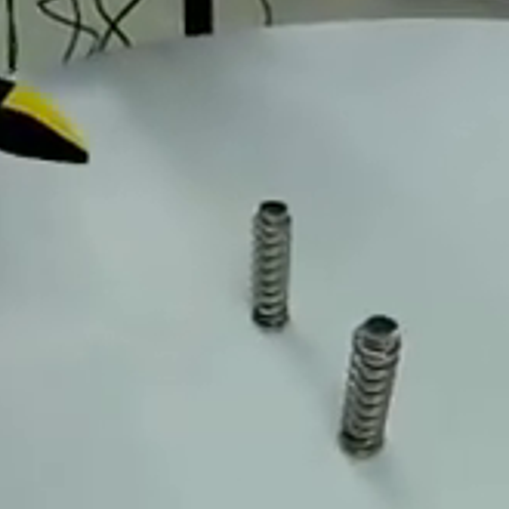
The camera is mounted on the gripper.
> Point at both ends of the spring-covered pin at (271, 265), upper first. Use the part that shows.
(273, 201) and (270, 328)
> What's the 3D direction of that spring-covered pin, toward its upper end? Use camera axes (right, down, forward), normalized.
(0.00, -0.80, -0.60)
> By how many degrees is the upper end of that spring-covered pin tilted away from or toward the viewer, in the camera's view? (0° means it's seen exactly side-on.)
38° toward the viewer.
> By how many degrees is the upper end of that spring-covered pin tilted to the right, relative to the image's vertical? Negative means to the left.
1
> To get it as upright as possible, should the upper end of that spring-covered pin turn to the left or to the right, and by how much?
0°.
